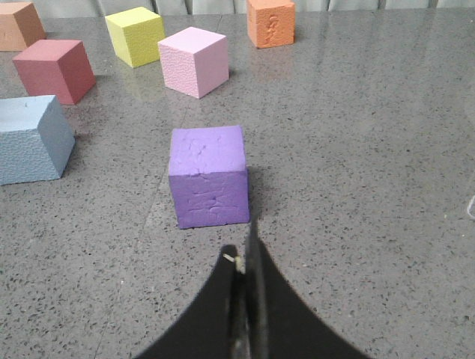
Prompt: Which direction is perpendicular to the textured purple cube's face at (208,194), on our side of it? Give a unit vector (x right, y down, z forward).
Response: [0.08, 0.65, -0.76]

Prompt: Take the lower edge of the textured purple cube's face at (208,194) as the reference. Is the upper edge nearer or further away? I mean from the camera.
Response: nearer

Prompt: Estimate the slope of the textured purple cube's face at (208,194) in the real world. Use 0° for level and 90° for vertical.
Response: 88°

